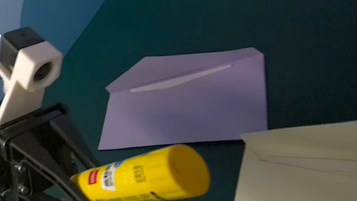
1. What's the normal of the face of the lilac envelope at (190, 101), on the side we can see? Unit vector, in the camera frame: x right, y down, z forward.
(-0.51, -0.49, -0.71)
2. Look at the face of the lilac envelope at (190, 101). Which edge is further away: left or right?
the left edge
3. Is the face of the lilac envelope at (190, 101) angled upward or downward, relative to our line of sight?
upward
